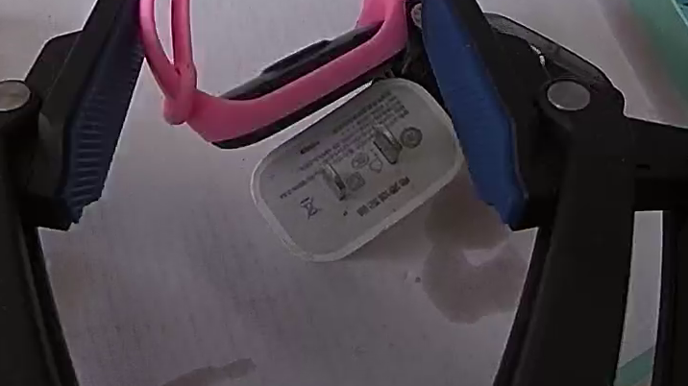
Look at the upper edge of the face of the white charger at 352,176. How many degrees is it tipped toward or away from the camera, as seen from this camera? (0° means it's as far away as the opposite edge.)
away by 6 deg
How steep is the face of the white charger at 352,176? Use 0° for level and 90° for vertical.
0 deg
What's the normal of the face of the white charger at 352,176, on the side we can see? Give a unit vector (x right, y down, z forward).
x=0.01, y=-0.08, z=-1.00
